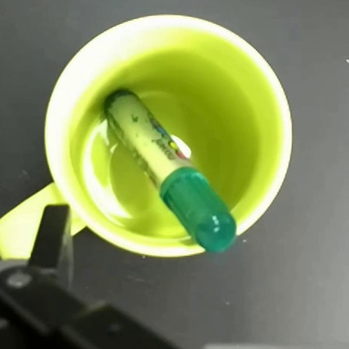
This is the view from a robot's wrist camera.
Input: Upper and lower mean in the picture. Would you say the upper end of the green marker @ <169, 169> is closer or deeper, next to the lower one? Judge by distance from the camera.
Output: Deeper.
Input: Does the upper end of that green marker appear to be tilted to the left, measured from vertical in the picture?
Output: Yep.
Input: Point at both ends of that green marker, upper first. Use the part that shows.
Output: <113, 92> and <225, 249>
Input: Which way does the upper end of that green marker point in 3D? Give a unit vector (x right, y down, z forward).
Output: (-0.35, -0.49, 0.80)
